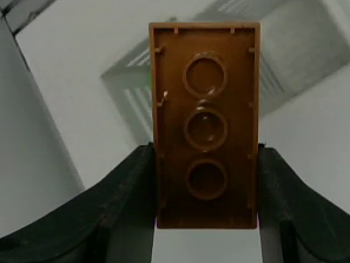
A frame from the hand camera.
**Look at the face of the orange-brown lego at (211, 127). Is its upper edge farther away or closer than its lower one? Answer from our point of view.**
closer

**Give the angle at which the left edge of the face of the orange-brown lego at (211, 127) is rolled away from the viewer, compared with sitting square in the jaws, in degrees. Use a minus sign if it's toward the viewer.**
1

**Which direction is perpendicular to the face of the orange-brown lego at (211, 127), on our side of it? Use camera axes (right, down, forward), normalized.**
(-0.12, 0.20, -0.97)

